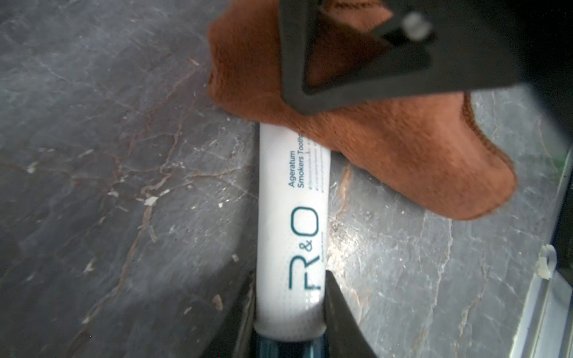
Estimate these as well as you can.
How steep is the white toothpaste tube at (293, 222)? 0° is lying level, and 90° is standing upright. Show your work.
Ends: upper (301, 125); lower (283, 342)
Axis, lower to upper (right, down, forward): (0.10, -0.92, 0.38)
Up: (0.25, -0.22, -0.94)
Result: 8°

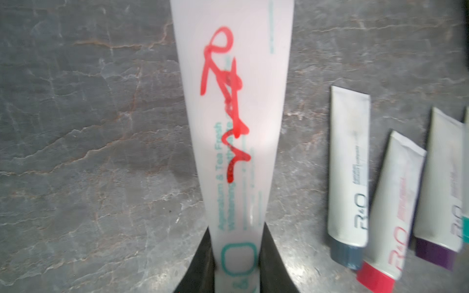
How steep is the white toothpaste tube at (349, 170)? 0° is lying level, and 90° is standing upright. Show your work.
Ends: lower (345, 266); upper (352, 83)
Axis, upper to lower (right, down, forward): (-0.20, 0.95, -0.22)
Up: (0.15, -0.04, -0.99)
Result: 8°

